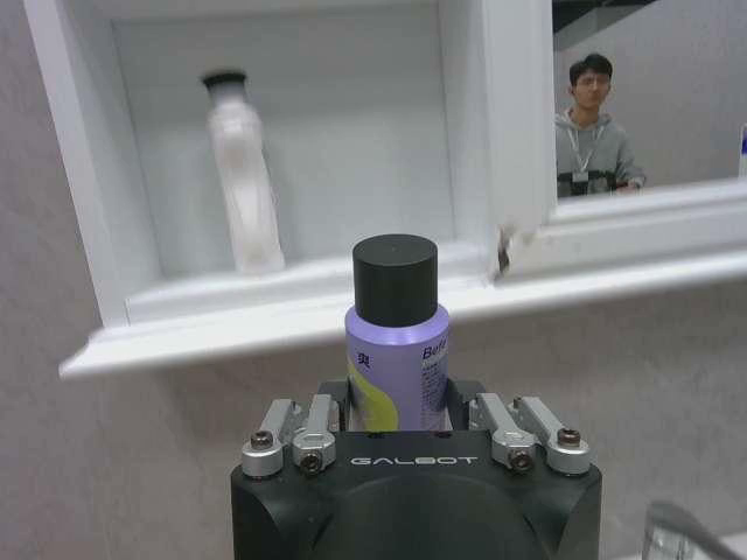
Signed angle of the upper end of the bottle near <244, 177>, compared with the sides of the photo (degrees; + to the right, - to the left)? -10
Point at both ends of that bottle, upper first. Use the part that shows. <225, 71> and <262, 273>
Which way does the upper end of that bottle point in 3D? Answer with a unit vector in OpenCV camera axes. (-0.12, -0.97, -0.21)
